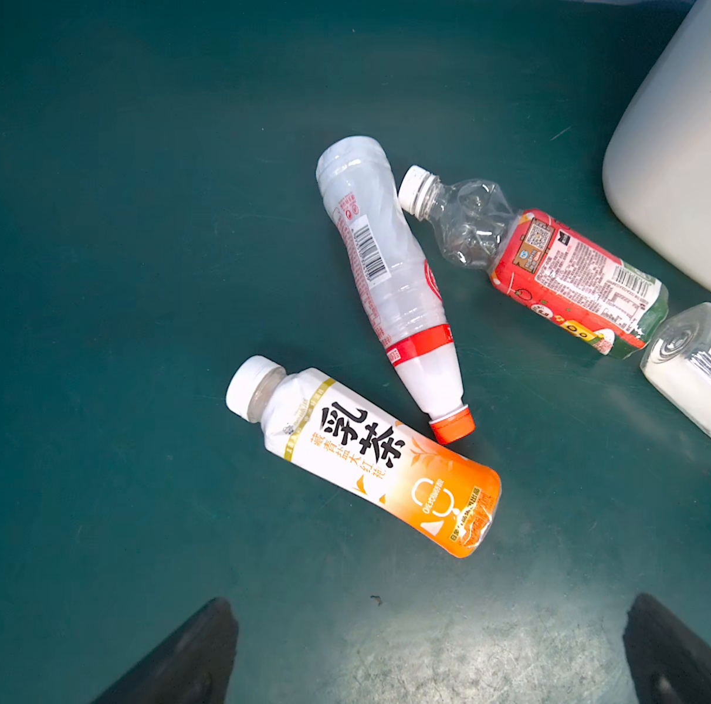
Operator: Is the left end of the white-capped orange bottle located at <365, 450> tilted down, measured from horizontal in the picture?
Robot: no
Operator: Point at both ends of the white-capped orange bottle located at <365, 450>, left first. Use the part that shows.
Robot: <235, 373> and <490, 524>
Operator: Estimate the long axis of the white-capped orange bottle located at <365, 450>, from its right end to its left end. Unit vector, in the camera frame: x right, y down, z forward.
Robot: [-0.86, -0.48, 0.18]
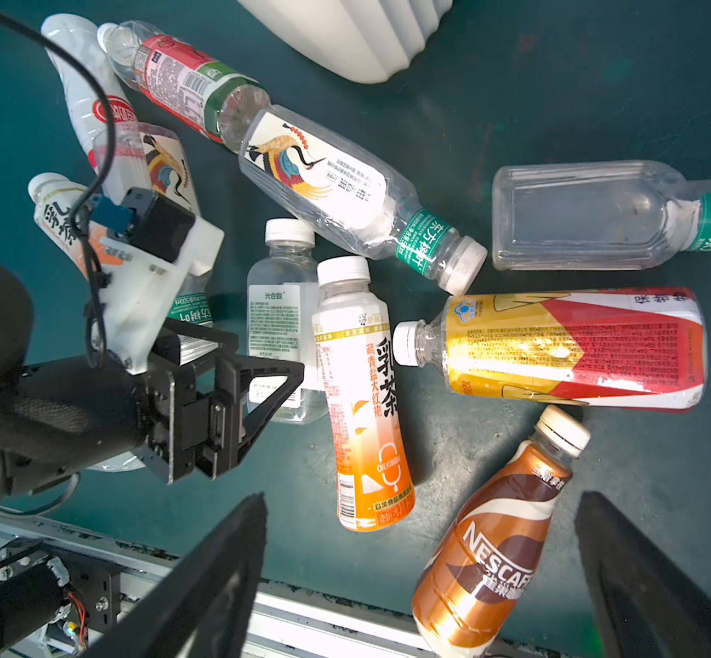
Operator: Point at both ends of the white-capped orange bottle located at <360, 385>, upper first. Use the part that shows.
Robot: <341, 257> and <382, 528>
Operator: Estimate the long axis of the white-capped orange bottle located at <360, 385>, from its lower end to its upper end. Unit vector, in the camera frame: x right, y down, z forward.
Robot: [-0.16, -0.99, 0.04]
